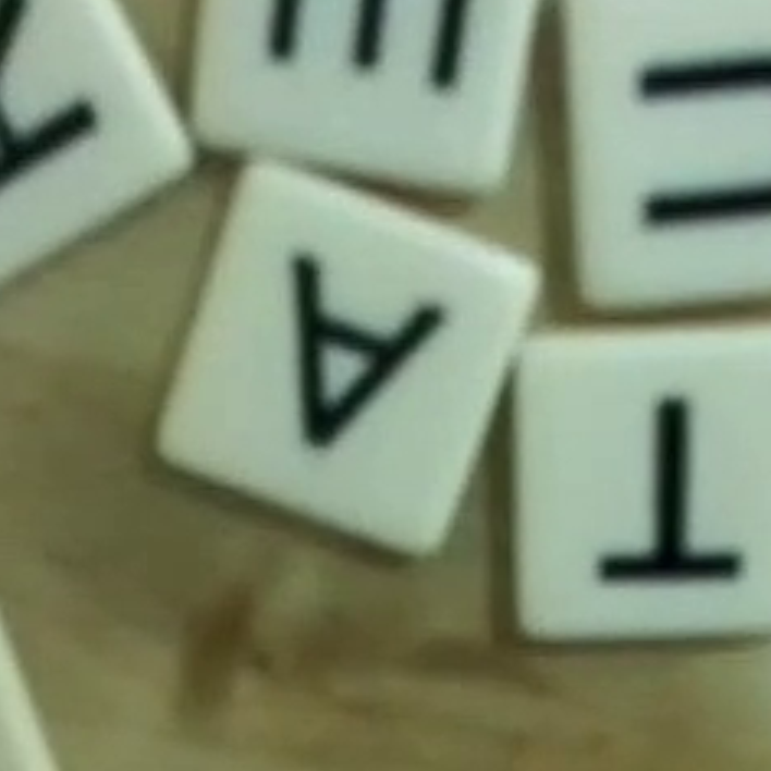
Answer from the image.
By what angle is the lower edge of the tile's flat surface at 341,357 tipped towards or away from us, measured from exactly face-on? 9° away
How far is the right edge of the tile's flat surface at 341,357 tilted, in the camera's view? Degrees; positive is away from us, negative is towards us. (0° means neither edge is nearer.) -6
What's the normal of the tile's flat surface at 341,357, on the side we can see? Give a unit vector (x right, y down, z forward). [-0.09, 0.17, -0.98]
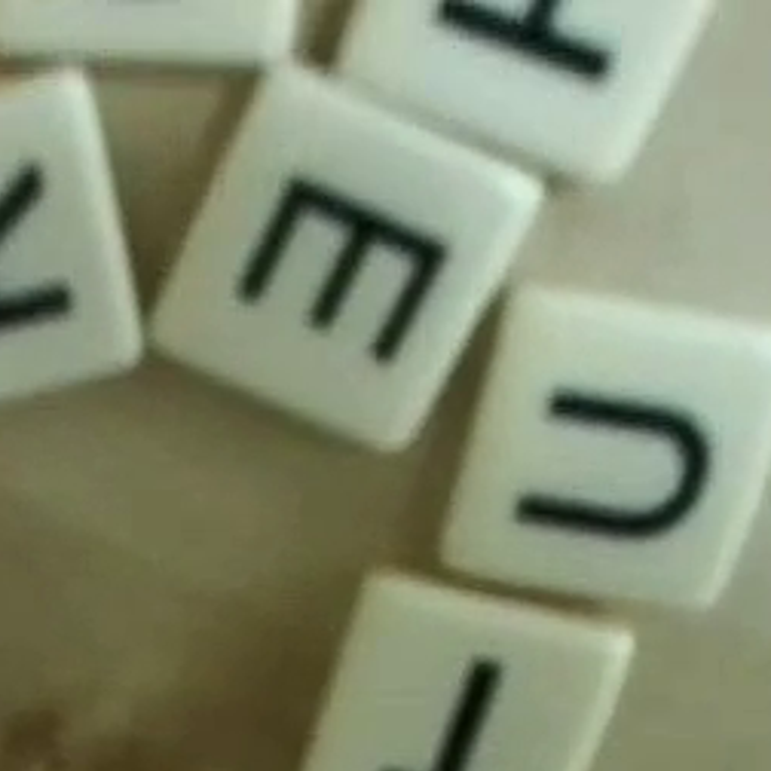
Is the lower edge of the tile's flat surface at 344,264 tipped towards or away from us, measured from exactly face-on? away
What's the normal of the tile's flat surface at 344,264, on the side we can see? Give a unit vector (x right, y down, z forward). [0.06, 0.28, -0.96]
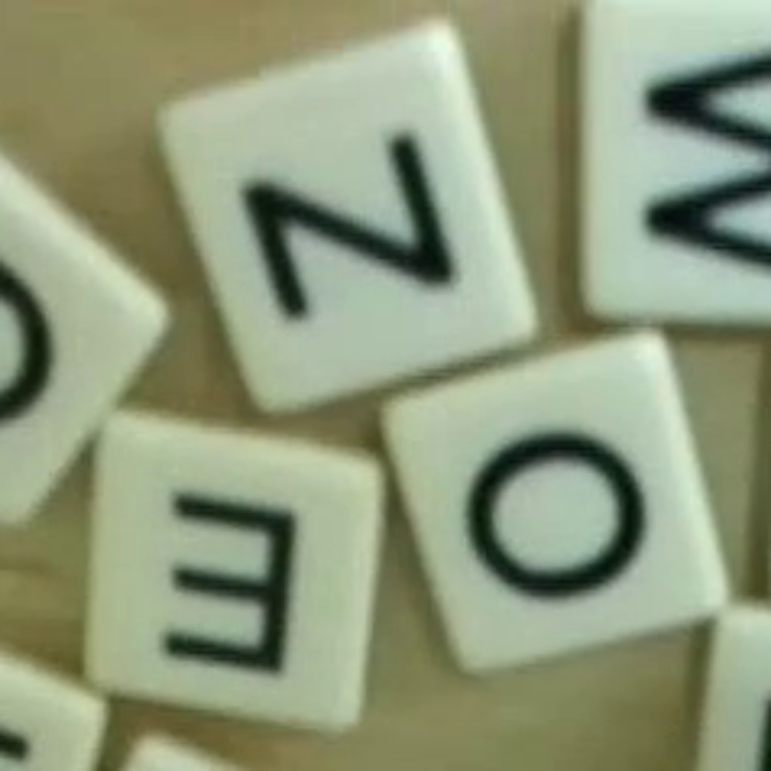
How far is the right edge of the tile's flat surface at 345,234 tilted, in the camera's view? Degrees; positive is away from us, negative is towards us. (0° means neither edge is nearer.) -7
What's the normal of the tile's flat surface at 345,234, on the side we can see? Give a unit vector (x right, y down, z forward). [-0.11, 0.20, -0.97]
